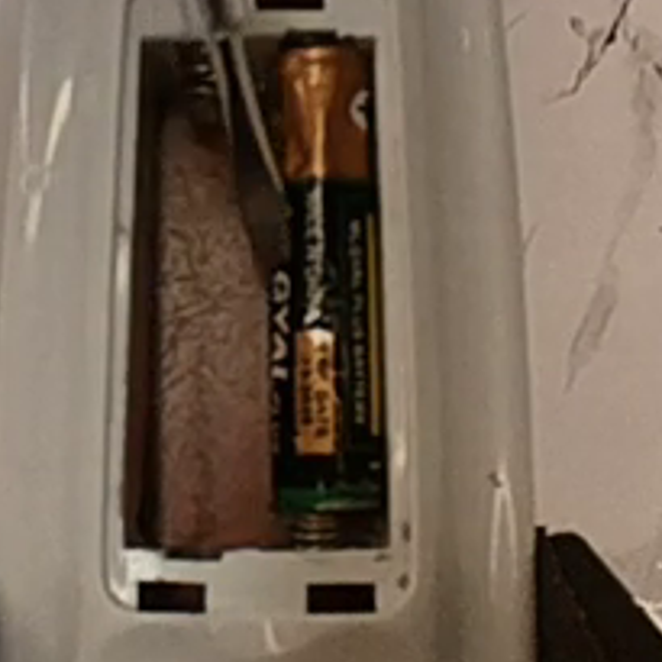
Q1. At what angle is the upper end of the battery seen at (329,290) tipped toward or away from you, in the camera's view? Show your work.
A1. Ends: upper (332,33); lower (322,547)
Axis, lower to upper (right, down, forward): [0.02, -0.99, 0.13]
Result: 10 degrees away

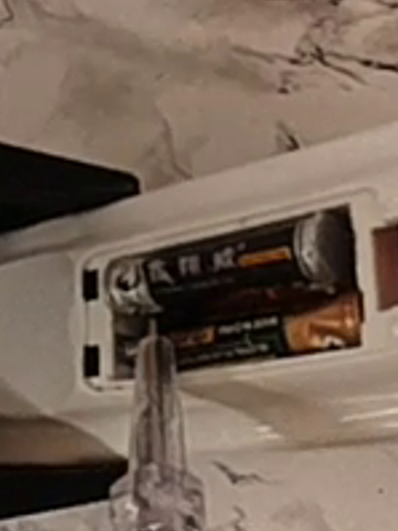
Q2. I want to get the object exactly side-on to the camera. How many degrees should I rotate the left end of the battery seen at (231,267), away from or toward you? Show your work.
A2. Ends: left (106,291); right (355,242)
Axis, right to left (right, down, forward): [-0.80, 0.16, 0.58]
Result: turn it 34 degrees toward me

